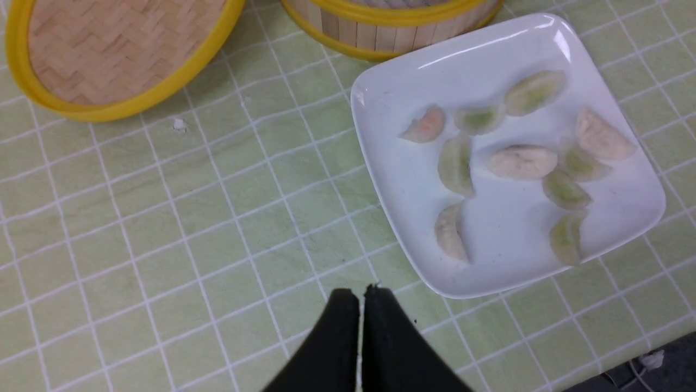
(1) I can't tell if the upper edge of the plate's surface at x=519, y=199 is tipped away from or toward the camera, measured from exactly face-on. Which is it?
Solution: Away from the camera
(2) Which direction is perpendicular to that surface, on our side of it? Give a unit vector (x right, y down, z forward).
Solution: x=-0.01, y=-0.26, z=-0.97
